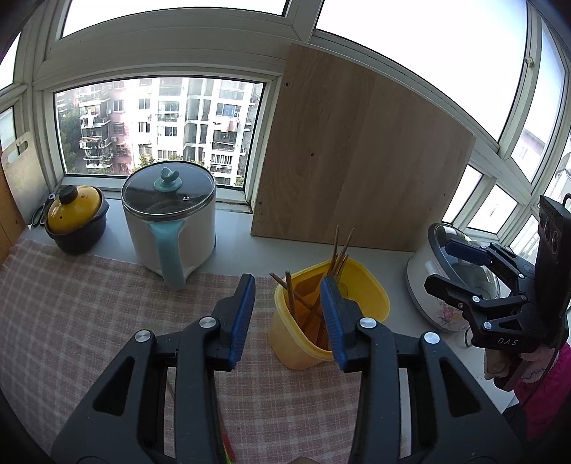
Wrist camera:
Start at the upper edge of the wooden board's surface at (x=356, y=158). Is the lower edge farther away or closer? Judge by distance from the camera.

Farther away.

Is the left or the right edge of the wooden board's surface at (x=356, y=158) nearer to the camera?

The left edge.

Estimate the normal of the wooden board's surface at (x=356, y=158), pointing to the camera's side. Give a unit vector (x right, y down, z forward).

[0.12, 0.57, -0.81]

